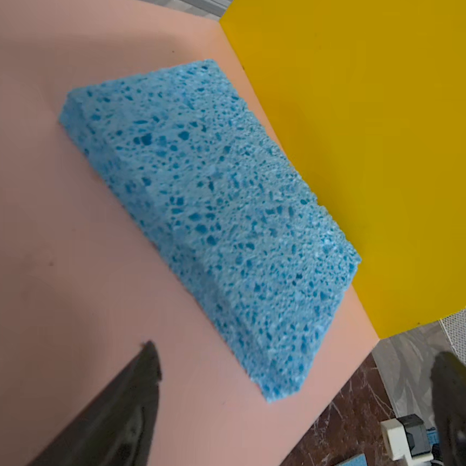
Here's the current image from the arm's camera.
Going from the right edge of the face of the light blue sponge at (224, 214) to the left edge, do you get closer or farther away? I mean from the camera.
closer
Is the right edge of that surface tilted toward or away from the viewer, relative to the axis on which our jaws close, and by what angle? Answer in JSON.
{"direction": "away", "degrees": 40}
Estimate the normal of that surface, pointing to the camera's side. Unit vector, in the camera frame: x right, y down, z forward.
(0.53, -0.38, -0.75)
